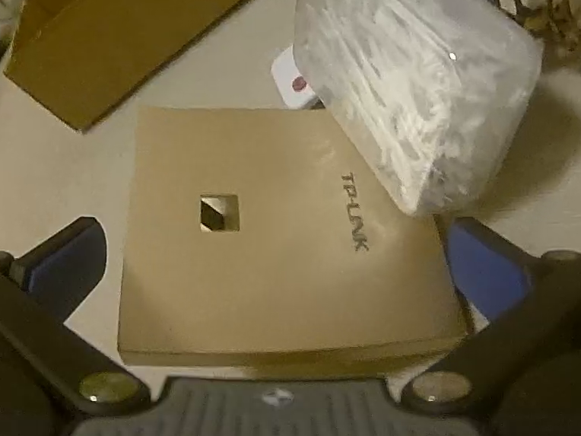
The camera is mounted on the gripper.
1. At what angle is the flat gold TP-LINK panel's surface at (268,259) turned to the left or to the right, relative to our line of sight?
to the right by 3 degrees
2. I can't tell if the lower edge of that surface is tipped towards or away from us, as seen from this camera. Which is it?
towards us
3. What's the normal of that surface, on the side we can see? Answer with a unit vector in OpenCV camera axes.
[0.08, -0.57, -0.82]
